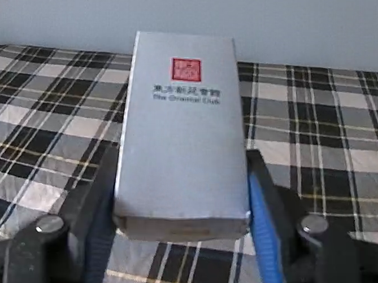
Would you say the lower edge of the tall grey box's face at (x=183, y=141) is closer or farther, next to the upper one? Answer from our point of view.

Closer.

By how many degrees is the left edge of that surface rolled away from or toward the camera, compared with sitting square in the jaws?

Toward the camera by 4°.

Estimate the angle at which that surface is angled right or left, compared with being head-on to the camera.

Right by 6°.

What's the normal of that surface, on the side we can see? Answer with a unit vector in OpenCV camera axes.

(0.10, -0.49, -0.86)

